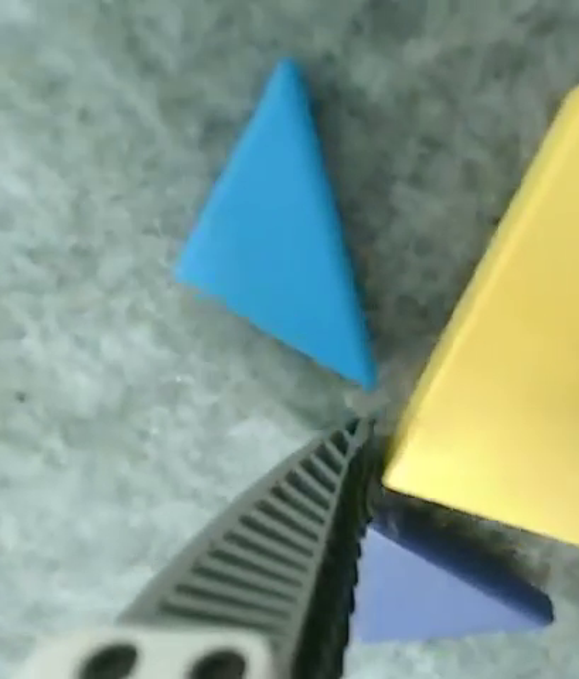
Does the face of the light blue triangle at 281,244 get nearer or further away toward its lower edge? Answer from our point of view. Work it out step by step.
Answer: Normal (right, down, forward): (-0.22, 0.39, -0.89)
Result: Further away
